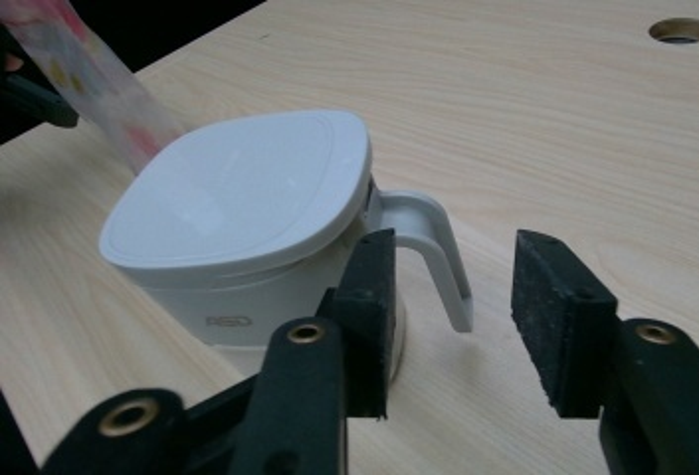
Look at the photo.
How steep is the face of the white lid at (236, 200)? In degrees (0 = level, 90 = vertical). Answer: 1°
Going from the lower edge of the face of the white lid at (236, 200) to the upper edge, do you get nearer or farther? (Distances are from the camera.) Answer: farther
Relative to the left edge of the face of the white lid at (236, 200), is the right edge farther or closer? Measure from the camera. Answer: closer
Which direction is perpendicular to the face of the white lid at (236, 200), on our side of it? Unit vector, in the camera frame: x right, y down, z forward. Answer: (-0.29, -0.65, -0.71)
